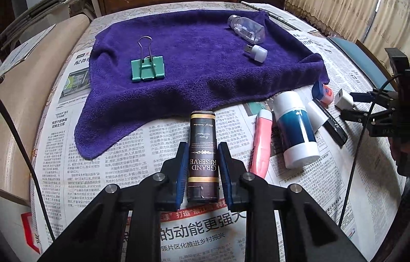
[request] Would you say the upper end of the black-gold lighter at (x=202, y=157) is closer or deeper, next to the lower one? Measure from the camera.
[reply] Deeper
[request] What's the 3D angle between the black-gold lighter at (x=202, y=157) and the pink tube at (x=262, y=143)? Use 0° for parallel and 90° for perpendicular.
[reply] 19 degrees
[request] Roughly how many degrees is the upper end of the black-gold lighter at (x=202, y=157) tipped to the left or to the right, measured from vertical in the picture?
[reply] Left by 1 degree
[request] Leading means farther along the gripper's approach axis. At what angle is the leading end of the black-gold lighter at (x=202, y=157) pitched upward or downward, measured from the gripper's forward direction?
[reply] Up by 42 degrees
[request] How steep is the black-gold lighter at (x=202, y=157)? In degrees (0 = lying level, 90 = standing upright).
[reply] 5 degrees
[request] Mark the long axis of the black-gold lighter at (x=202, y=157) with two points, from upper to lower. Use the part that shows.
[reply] (x=201, y=111) and (x=202, y=202)
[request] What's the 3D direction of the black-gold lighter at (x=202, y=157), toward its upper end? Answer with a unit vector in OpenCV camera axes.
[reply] [-0.02, -0.91, 0.42]
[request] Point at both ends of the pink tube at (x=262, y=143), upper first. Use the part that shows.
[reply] (x=264, y=109) and (x=258, y=177)
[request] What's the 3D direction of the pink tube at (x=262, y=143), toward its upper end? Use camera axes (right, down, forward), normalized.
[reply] [0.27, -0.82, 0.50]
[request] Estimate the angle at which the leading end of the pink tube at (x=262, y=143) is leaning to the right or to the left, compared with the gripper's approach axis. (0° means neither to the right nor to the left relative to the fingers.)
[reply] Right by 20 degrees
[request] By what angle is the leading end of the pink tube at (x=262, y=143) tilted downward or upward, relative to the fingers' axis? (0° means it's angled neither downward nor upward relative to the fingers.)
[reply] Up by 35 degrees
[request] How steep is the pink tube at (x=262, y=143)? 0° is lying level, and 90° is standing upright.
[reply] 1 degree
